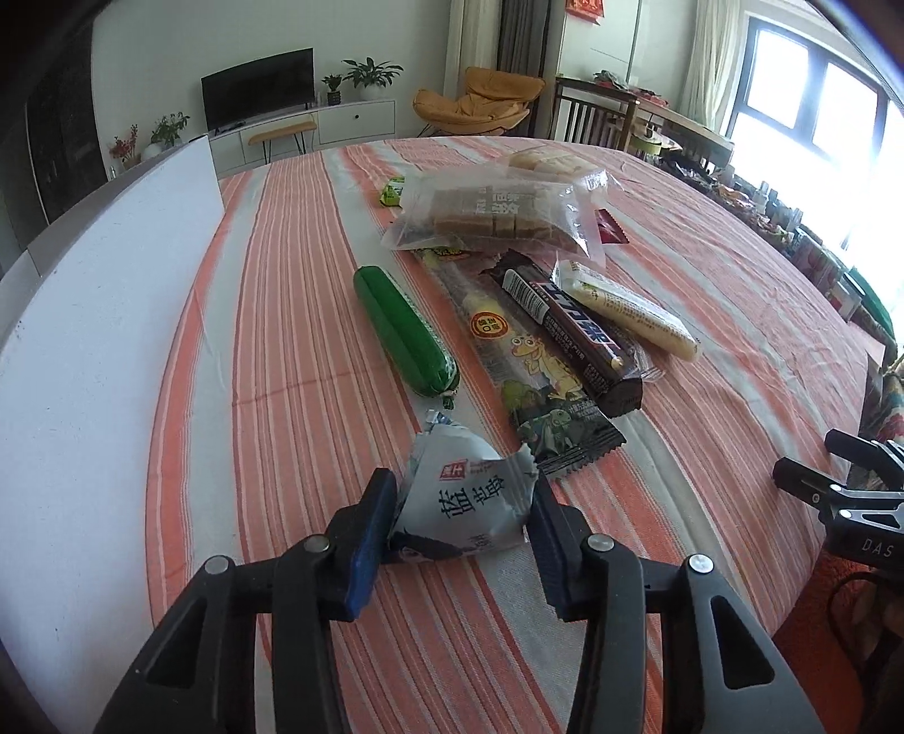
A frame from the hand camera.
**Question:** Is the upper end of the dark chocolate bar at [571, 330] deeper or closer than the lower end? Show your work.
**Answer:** Ends: upper [500, 257]; lower [637, 409]
Axis, lower to upper (right, down, forward): (-0.50, -0.73, 0.47)
Result: deeper

